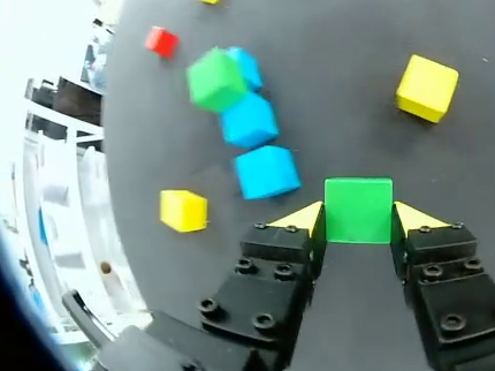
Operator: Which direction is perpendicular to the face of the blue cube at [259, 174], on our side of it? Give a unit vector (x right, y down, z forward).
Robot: [-0.57, 0.02, -0.82]
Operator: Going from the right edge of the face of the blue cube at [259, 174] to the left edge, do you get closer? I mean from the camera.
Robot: no
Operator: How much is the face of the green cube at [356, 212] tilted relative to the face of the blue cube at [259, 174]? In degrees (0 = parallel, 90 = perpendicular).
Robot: 5 degrees
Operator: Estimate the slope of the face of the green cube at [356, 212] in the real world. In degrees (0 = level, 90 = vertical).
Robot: 5 degrees
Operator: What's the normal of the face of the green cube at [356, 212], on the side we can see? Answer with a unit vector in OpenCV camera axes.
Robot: [-0.51, 0.07, -0.86]
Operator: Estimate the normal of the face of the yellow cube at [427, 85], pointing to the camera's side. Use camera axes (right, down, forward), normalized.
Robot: [-0.58, 0.04, -0.81]
